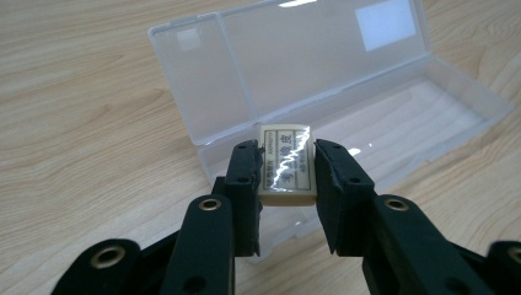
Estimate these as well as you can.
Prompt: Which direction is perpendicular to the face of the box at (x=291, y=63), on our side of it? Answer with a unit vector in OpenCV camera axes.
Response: (0.37, 0.11, -0.92)

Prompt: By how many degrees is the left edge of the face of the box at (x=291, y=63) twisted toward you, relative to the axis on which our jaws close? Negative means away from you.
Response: 22

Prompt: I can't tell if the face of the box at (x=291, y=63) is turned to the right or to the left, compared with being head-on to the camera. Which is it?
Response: right

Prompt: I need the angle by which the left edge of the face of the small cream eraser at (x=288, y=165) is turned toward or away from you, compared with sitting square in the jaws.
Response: 0°

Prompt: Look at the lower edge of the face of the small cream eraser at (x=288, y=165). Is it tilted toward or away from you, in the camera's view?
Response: toward

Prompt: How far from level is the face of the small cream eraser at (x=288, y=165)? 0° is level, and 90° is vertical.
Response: 3°

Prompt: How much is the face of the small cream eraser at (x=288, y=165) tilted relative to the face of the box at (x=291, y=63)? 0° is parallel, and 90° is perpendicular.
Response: 45°

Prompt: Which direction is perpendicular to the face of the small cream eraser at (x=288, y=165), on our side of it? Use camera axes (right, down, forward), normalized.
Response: (0.00, -0.55, -0.84)

